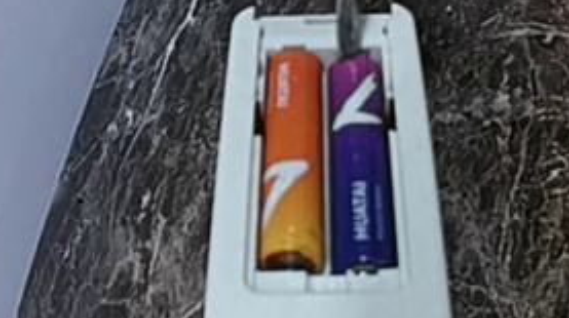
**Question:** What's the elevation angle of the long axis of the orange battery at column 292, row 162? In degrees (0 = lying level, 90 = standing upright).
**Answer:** 2 degrees

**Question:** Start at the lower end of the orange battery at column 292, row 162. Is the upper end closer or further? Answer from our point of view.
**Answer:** further

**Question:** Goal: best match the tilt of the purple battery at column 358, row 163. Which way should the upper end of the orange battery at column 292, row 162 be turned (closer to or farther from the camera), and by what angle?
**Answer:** turn it 1 degree closer to the camera

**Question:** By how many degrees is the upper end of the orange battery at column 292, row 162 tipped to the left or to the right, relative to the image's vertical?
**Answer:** 1 degree to the left

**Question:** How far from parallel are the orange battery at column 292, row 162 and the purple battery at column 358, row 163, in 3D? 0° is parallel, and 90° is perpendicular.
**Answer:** 2 degrees

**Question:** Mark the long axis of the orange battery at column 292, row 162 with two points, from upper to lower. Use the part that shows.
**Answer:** column 290, row 52 and column 294, row 271

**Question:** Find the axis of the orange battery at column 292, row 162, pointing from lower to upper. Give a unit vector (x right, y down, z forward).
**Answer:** x=-0.01, y=-0.80, z=0.61

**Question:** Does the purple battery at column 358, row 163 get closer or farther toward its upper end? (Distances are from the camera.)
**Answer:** farther

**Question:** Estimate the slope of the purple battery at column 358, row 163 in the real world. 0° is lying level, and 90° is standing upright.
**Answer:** 3 degrees

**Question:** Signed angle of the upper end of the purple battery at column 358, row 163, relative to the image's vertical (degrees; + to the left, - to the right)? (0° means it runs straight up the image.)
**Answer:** 3

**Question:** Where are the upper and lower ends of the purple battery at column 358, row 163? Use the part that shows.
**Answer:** column 352, row 54 and column 364, row 272

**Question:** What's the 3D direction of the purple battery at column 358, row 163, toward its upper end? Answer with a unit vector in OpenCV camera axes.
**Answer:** x=0.02, y=-0.80, z=0.60

